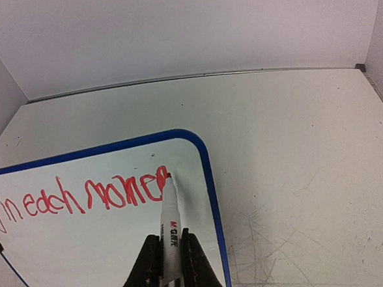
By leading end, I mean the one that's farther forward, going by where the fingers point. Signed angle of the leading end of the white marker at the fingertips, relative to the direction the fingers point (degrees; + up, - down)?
-10
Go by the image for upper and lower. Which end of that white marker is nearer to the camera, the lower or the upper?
lower
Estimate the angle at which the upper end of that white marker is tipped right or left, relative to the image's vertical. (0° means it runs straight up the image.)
1 degree left
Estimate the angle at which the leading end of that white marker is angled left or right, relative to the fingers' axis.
0 degrees
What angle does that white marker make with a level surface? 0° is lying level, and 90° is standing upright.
30 degrees
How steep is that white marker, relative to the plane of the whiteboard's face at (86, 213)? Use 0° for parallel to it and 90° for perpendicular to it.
84 degrees
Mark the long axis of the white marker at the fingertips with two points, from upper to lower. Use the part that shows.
(170, 173) and (172, 286)
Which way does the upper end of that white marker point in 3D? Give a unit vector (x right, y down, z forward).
(-0.10, -0.32, 0.94)
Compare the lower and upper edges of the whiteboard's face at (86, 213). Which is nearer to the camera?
upper
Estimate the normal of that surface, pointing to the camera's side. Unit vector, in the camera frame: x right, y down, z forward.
(0.00, 0.29, -0.96)
